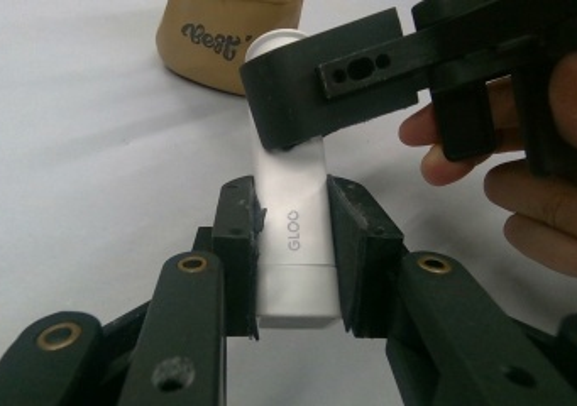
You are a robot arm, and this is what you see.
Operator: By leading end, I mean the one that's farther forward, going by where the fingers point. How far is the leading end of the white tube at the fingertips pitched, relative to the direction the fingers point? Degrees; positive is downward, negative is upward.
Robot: -52
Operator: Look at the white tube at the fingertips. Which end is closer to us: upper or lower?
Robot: the lower end
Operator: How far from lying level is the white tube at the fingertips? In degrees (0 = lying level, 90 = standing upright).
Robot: 20°
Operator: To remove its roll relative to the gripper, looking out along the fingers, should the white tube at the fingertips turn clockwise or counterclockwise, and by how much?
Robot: 0°
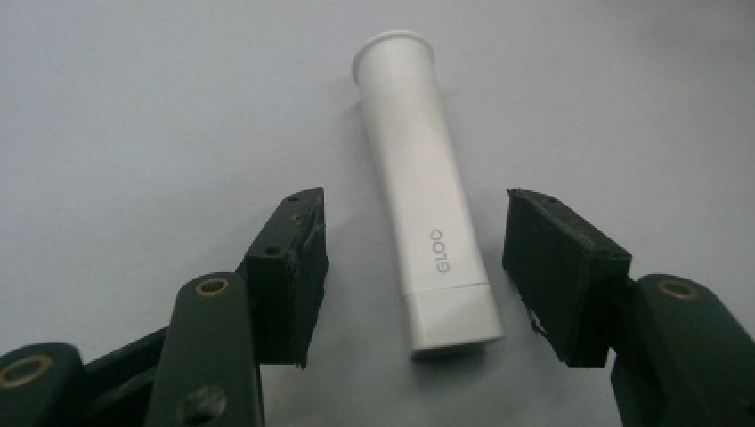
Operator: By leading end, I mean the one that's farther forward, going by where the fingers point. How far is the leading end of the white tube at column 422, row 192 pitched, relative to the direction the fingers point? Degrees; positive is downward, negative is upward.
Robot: -46
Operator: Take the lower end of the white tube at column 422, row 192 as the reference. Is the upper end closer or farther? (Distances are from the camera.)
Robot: farther
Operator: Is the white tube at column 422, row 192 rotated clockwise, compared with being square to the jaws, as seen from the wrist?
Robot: no
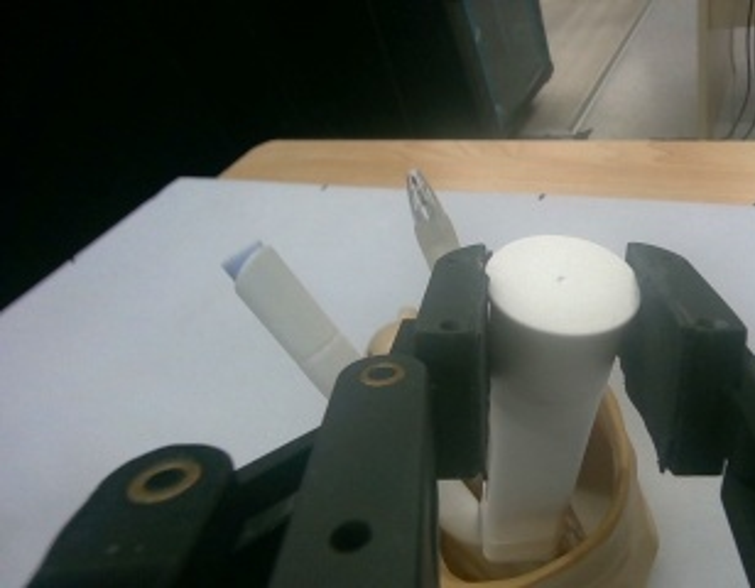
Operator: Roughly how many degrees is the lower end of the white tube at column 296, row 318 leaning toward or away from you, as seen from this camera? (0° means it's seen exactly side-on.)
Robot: 8° away from me
